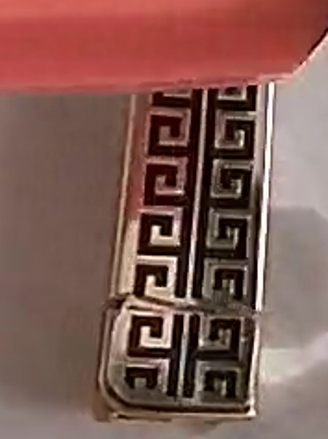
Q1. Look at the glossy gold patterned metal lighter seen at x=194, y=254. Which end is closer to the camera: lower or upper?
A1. lower

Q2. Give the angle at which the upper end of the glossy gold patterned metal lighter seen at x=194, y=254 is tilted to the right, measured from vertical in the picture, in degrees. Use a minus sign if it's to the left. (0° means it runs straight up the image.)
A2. 6

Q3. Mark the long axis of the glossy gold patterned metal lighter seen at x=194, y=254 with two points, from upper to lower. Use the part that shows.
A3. x=211, y=84 and x=172, y=422

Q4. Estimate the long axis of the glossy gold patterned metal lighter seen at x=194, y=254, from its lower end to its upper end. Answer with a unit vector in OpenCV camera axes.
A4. [0.09, -0.98, 0.18]

